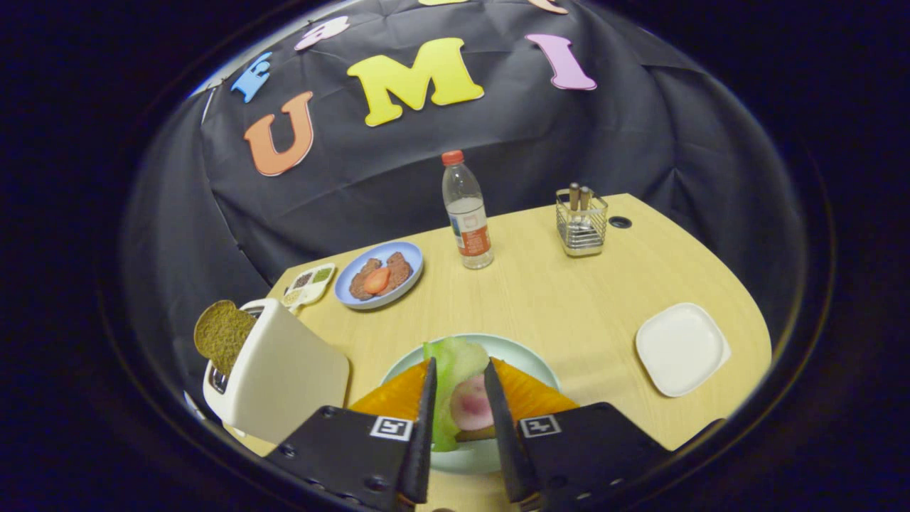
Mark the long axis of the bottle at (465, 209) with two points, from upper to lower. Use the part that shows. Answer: (452, 150) and (477, 268)
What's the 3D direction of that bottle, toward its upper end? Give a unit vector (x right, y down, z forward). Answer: (-0.19, -0.87, -0.46)
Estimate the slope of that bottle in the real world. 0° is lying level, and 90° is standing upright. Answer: 82 degrees
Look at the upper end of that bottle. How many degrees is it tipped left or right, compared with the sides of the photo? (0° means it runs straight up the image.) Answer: left by 12 degrees
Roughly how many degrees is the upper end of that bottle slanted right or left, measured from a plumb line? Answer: right by 4 degrees
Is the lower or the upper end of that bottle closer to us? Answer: upper
